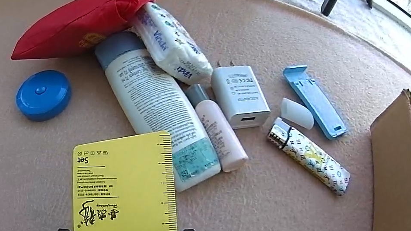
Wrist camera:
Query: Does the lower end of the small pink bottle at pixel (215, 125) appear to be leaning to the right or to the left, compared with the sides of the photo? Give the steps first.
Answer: Ends: lower (238, 168); upper (191, 84)
Result: Right
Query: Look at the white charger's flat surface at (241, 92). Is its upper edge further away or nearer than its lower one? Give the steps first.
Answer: Normal (right, down, forward): [0.16, -0.54, -0.83]
Result: Further away
